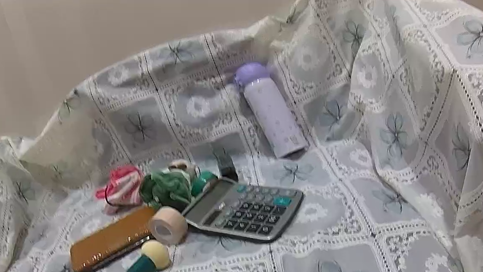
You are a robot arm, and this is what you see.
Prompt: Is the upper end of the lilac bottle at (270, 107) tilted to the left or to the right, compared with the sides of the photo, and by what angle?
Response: 25 degrees left.

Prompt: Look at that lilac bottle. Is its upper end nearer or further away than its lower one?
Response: Further away.

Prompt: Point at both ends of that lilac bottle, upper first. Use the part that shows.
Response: (248, 62) and (290, 153)

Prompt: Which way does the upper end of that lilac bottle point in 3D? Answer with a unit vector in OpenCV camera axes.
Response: [-0.38, -0.90, 0.20]

